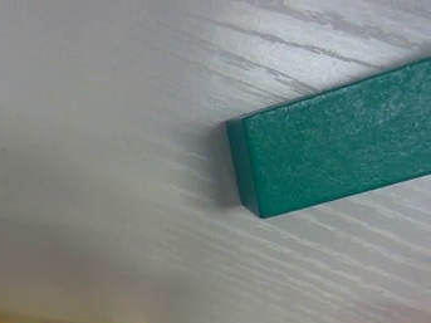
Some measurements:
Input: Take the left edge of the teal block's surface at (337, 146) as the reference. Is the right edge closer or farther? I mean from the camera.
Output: farther
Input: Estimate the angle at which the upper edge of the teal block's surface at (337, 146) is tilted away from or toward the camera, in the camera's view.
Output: 4° toward the camera
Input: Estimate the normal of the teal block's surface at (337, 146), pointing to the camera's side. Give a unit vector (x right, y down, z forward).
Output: x=0.15, y=0.07, z=-0.99
